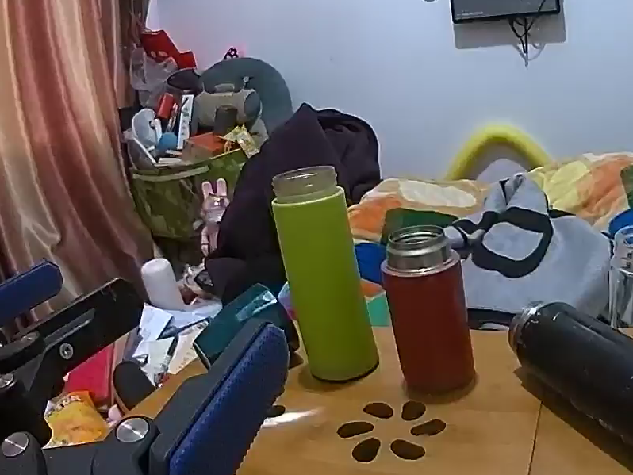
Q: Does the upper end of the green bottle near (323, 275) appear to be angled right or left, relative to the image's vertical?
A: left
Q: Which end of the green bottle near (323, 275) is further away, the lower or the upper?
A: lower
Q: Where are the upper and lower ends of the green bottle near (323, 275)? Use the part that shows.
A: (300, 169) and (351, 379)
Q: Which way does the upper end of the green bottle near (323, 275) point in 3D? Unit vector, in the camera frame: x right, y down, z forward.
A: [-0.21, -0.95, -0.24]
